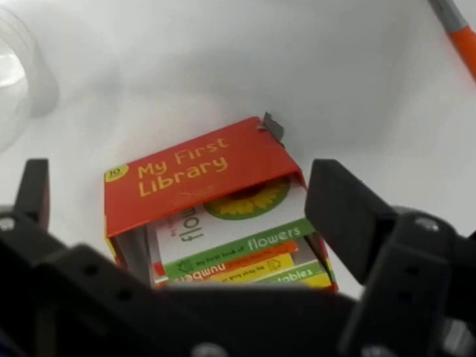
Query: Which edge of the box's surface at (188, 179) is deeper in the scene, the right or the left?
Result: The left edge
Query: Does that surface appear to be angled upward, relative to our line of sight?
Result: Yes
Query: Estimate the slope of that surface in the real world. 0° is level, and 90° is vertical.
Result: 89 deg
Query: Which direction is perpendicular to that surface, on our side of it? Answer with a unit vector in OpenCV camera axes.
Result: [-0.28, -0.82, -0.50]
